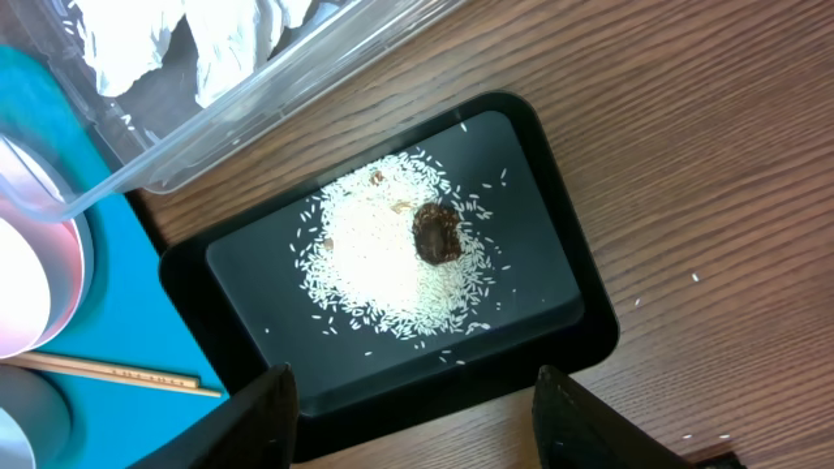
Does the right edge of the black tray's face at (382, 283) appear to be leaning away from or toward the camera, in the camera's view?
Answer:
Toward
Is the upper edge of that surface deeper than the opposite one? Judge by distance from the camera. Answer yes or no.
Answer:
No
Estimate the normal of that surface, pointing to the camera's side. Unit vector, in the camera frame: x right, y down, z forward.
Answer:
x=-0.09, y=0.26, z=-0.96
